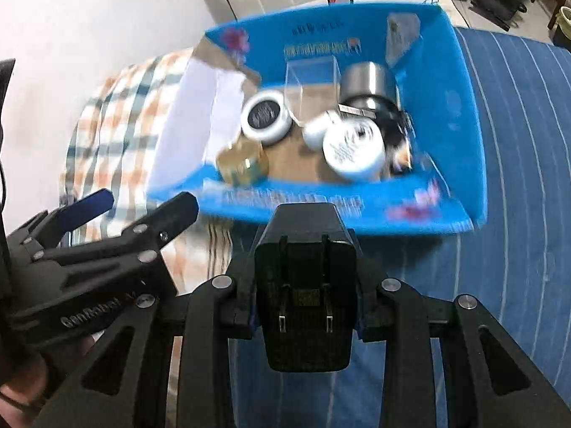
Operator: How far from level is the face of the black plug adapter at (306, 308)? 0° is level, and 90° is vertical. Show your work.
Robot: Normal (right, down, forward): x=-0.12, y=0.14, z=-0.98
Up: x=-0.33, y=-0.15, z=-0.93
Result: 21°
